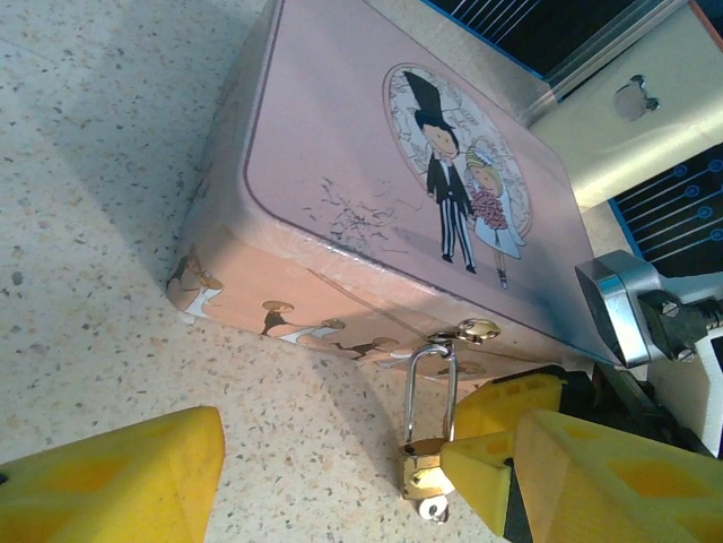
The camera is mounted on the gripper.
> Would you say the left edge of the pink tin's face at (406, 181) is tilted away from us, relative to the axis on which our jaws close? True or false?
False.
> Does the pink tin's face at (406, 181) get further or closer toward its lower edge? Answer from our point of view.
Closer.
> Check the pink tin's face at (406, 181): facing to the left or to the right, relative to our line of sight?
To the right.
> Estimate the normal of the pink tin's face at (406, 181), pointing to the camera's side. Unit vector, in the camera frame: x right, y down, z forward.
x=0.59, y=-0.42, z=-0.69
